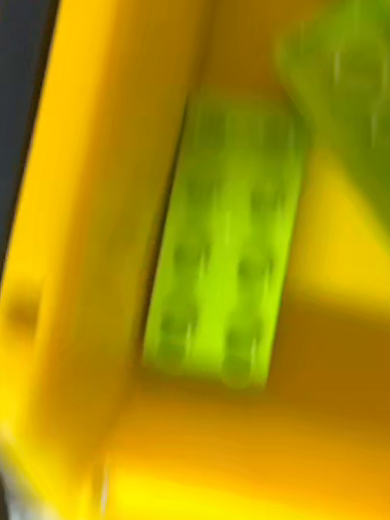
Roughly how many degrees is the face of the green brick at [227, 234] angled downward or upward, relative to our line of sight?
downward by 4 degrees

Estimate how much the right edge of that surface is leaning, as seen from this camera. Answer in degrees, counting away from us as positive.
-7

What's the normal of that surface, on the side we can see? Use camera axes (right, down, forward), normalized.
x=-0.17, y=0.11, z=-0.98

